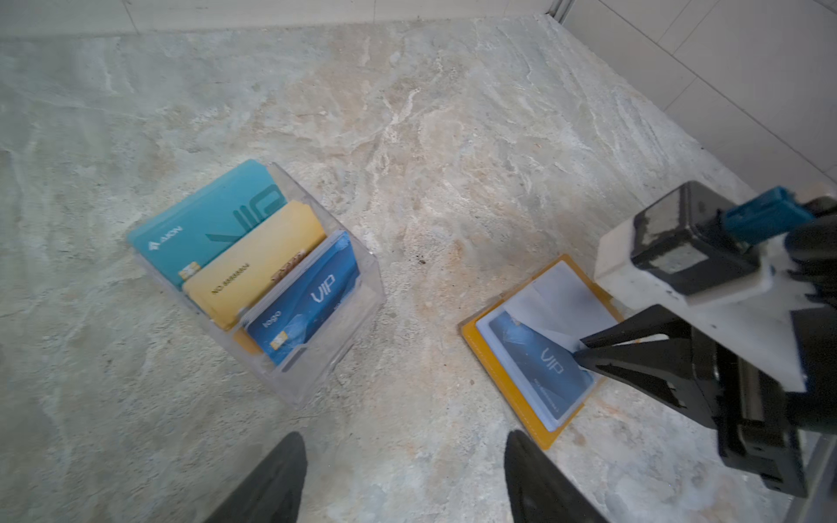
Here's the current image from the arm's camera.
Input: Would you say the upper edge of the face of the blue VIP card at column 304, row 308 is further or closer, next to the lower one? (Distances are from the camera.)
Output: Closer
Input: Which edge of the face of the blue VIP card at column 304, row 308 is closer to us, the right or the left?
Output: Left
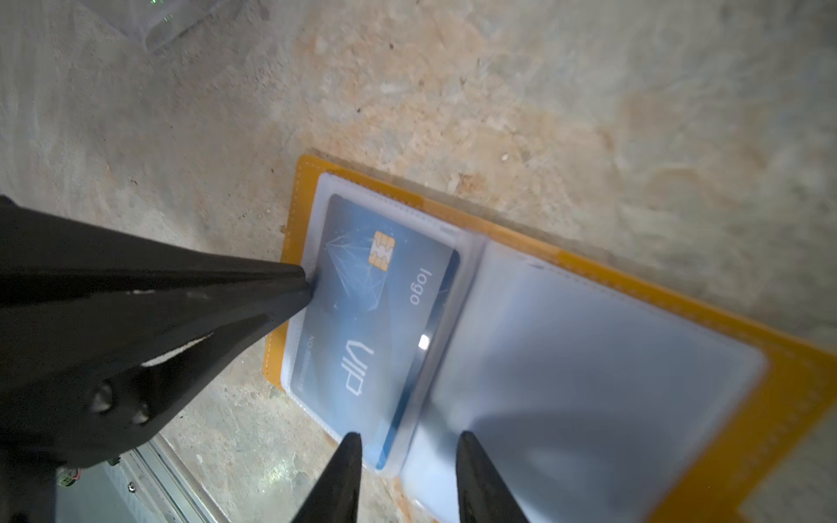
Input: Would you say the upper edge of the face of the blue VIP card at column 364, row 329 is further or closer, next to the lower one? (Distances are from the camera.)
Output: Closer
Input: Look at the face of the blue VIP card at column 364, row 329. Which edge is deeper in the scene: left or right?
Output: Left
